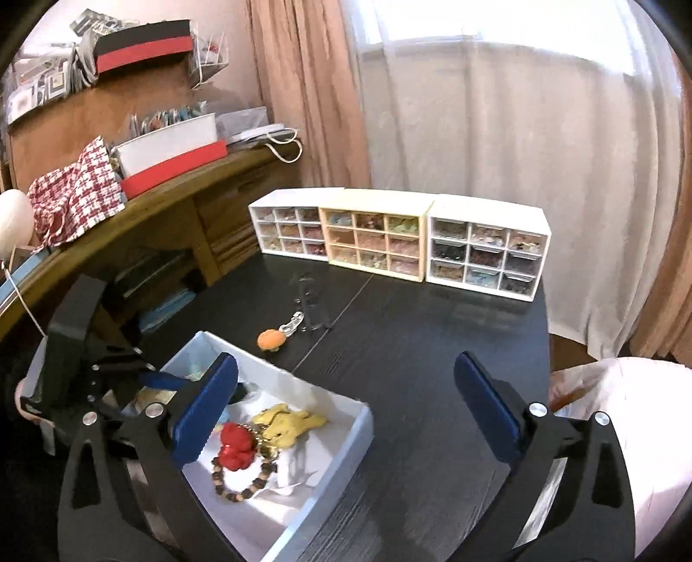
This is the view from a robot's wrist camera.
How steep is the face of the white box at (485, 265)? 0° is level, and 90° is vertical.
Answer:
89 degrees
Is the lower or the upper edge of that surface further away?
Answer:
The lower edge
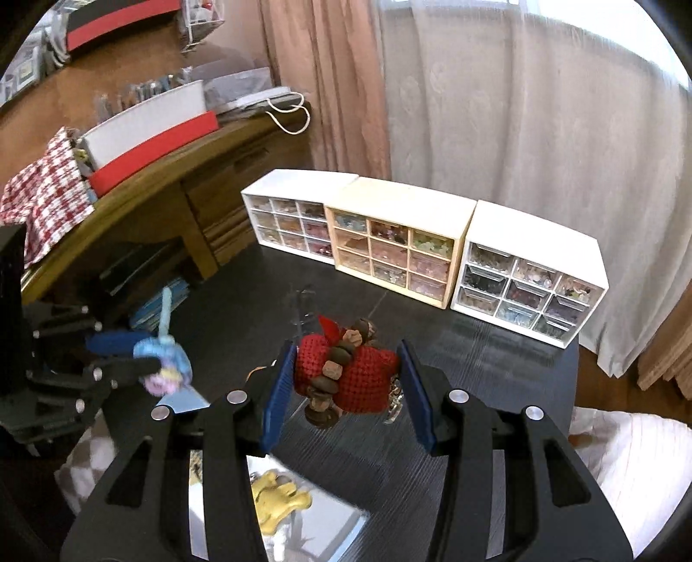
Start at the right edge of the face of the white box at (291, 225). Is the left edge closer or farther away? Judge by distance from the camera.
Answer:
Farther away
